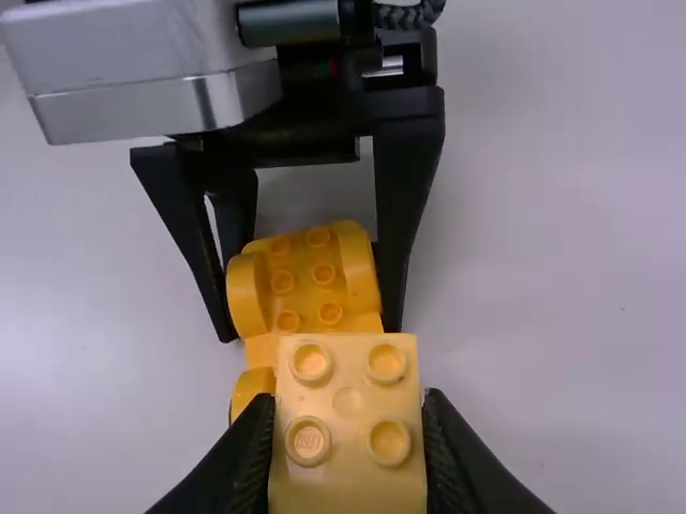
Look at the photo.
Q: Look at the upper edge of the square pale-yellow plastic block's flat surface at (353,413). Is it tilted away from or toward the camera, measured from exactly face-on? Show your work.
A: Normal (right, down, forward): x=0.00, y=-0.50, z=-0.87
Result: away from the camera
